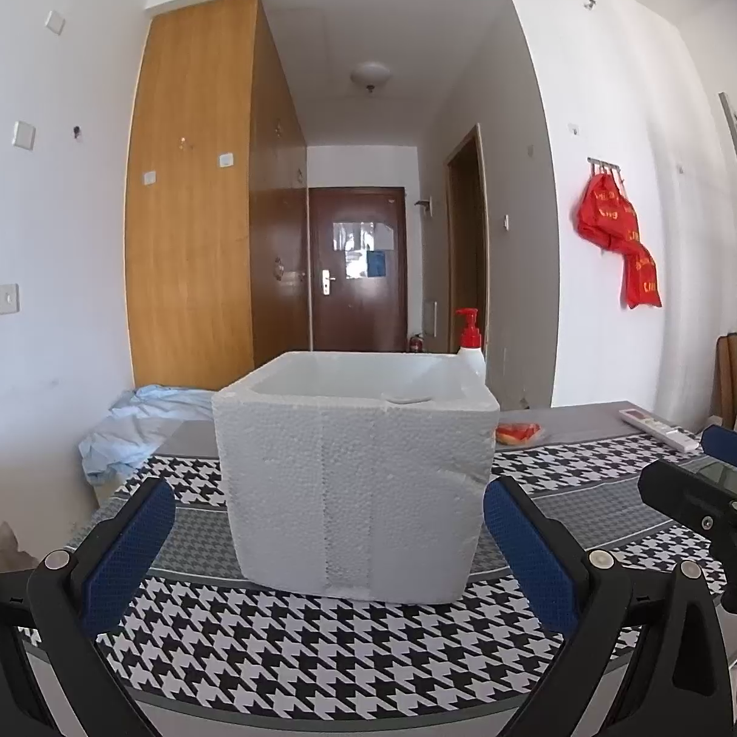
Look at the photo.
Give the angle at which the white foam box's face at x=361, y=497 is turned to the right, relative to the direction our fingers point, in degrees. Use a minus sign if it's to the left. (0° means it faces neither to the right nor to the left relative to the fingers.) -12
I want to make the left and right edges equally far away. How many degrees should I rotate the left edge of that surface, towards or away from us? Turn it towards us by 8 degrees.
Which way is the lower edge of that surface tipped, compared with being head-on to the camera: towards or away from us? Away from us.
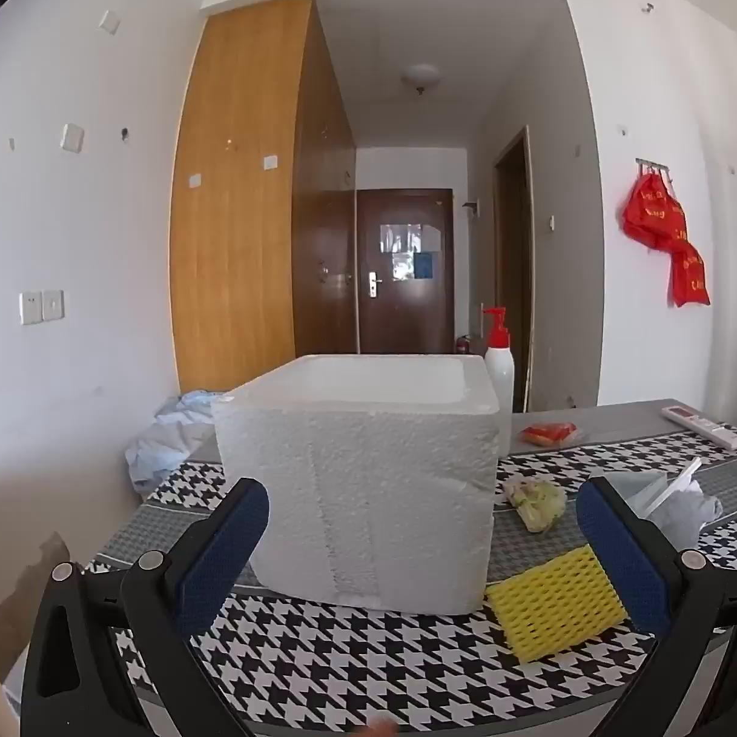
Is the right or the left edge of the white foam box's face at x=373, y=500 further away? The left edge.
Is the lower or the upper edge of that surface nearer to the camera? The upper edge.
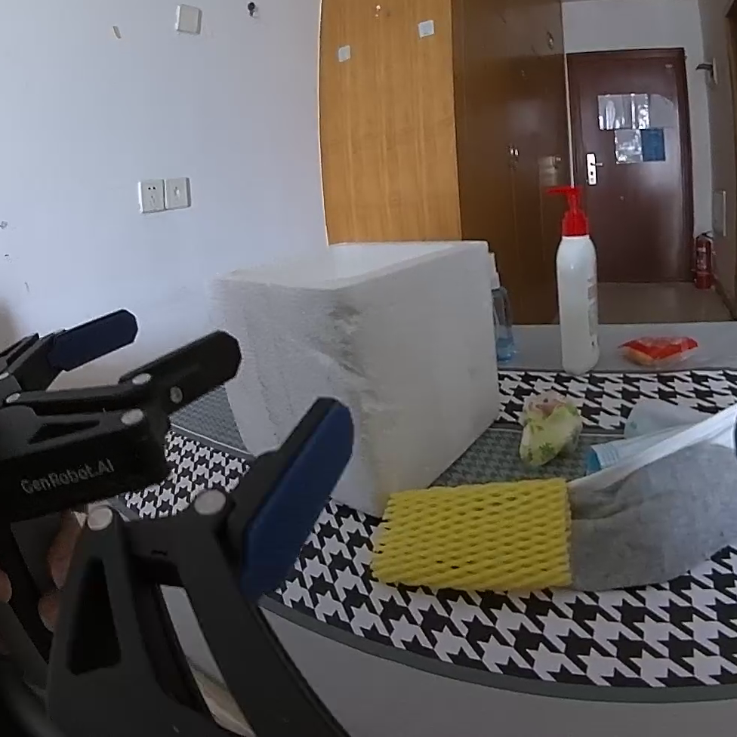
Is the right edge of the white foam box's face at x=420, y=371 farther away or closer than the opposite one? Farther away.
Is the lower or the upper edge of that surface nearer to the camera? The upper edge.
